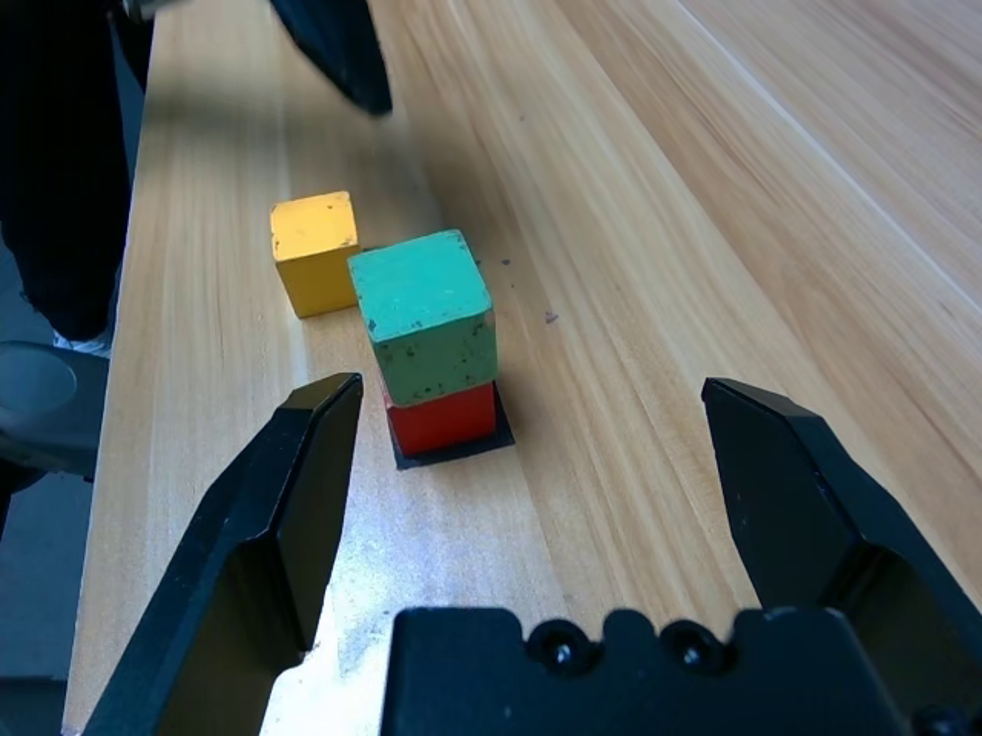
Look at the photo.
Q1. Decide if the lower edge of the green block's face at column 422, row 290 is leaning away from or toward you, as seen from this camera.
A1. toward

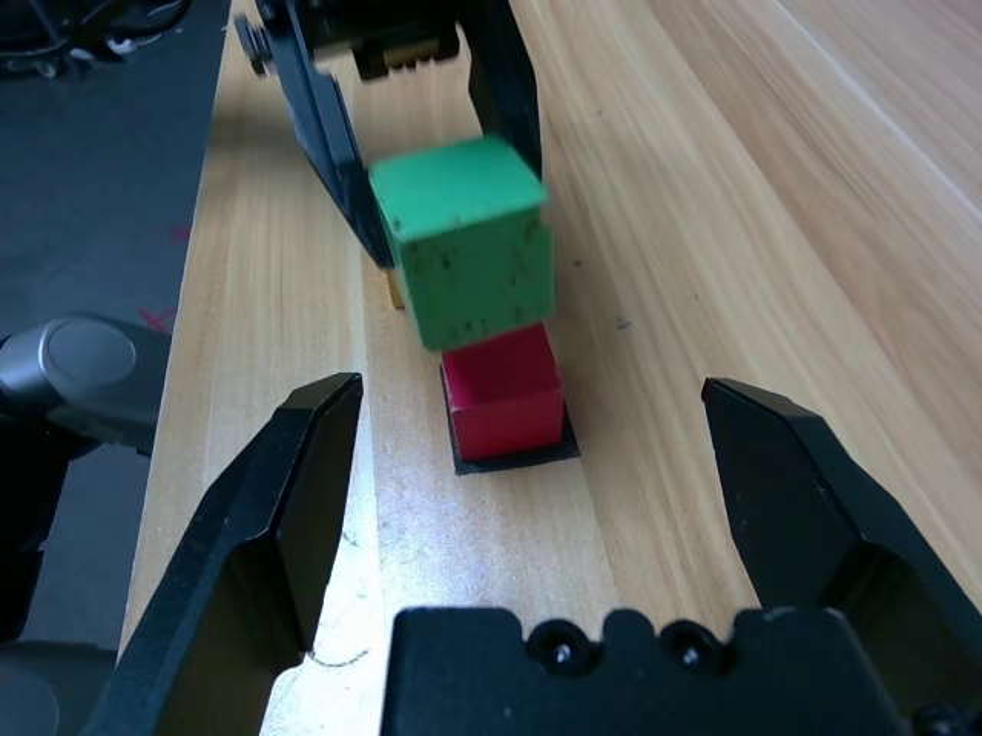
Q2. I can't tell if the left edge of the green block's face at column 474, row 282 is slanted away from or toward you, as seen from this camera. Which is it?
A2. toward

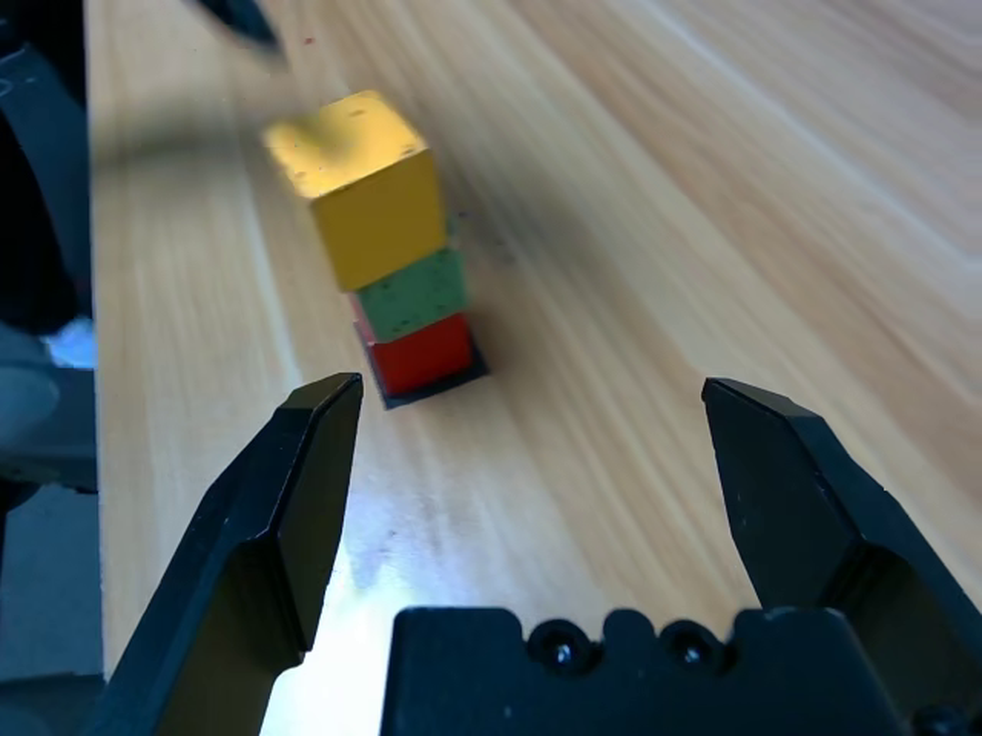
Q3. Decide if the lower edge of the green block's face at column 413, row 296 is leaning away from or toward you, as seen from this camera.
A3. away

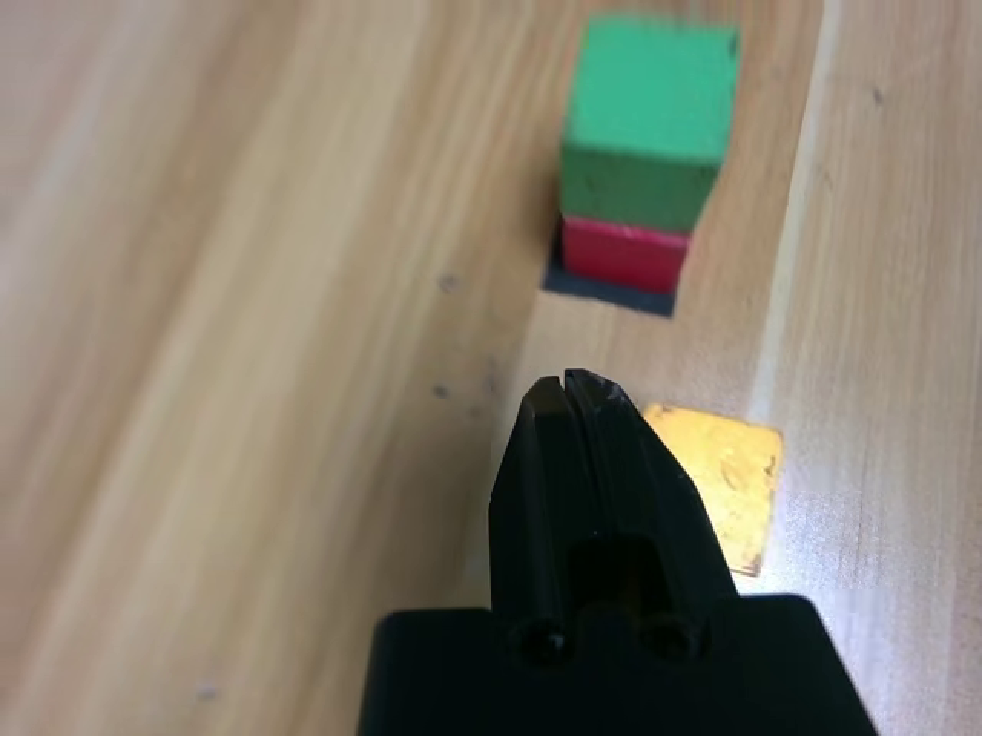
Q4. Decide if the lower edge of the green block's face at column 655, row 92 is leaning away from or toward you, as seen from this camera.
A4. toward

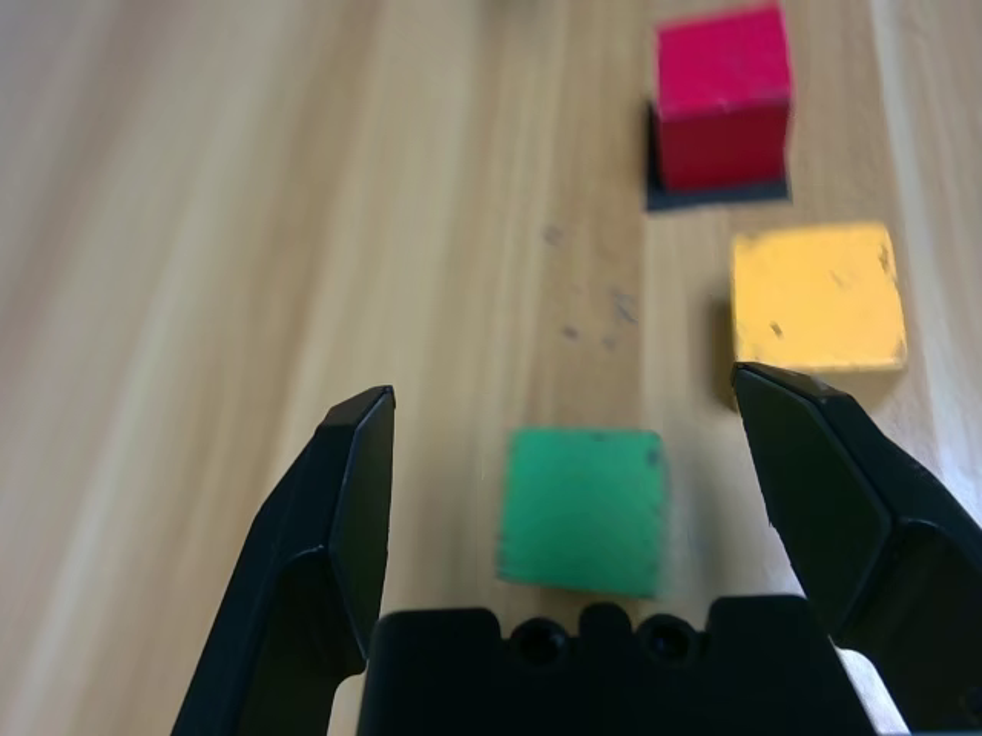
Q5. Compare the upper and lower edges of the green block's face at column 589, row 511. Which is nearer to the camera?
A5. lower

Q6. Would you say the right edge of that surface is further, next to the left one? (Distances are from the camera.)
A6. nope

